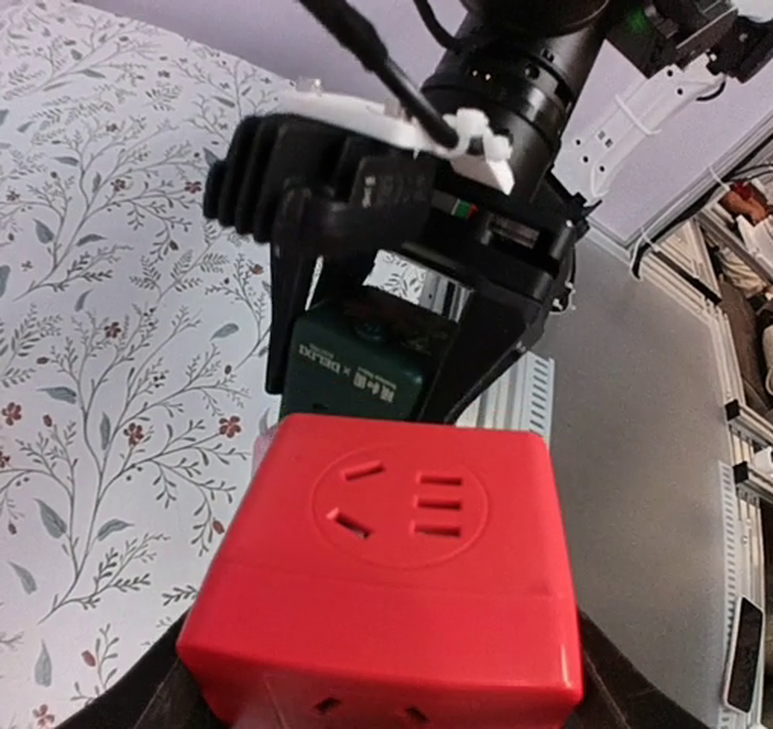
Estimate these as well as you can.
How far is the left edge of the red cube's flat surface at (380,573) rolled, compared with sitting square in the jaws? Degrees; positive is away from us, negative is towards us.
0
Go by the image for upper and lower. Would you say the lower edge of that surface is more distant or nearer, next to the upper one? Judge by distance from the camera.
Nearer
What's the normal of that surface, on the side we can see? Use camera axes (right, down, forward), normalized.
(0.02, -0.86, -0.51)
